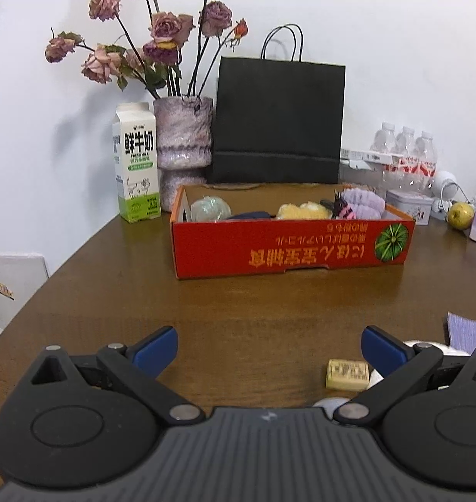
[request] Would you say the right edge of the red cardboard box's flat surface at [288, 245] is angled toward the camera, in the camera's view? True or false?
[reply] false
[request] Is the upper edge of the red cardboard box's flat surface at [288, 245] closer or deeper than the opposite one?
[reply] closer
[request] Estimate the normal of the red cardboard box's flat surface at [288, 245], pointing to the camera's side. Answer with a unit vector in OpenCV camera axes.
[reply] (0.14, 0.45, -0.88)
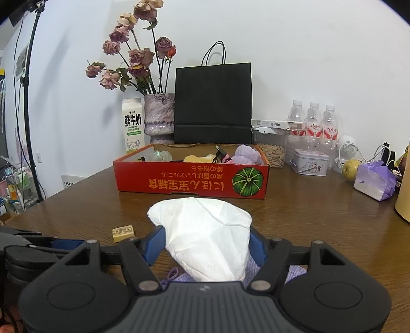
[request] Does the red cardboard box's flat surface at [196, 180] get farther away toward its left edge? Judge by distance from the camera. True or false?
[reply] true
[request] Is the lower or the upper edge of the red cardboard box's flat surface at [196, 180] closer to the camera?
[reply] upper
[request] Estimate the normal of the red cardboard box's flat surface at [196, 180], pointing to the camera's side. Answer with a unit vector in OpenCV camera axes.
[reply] (-0.15, 0.32, -0.94)
